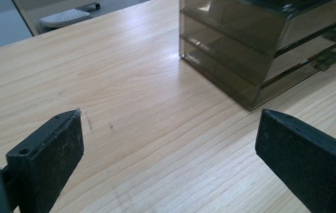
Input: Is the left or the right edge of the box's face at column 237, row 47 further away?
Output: the left edge
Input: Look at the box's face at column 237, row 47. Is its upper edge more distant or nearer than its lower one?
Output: nearer
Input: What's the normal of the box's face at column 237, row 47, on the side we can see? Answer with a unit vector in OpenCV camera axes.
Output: (-0.83, 0.40, -0.38)
